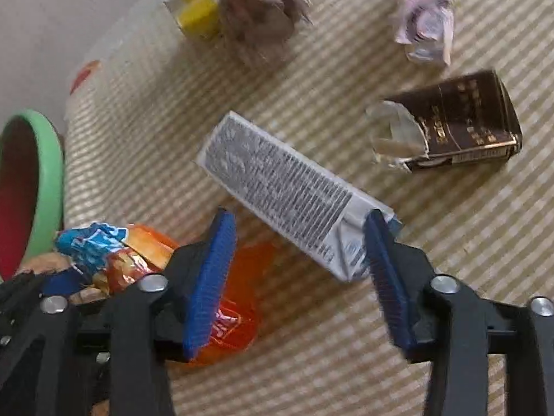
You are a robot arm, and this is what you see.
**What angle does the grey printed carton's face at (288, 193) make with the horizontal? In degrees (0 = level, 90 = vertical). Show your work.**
Normal (right, down, forward): [-0.47, -0.12, -0.88]
Up: [-0.44, -0.16, -0.88]
Result: 3 degrees

